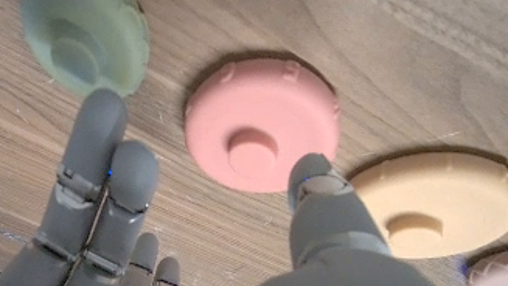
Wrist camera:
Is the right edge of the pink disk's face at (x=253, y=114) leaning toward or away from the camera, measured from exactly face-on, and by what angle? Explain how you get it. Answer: Normal (right, down, forward): (-0.14, 0.68, -0.72)
Result: toward by 10 degrees
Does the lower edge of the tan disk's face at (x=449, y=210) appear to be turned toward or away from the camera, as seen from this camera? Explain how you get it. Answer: Normal (right, down, forward): (-0.09, 0.71, -0.70)
Result: away
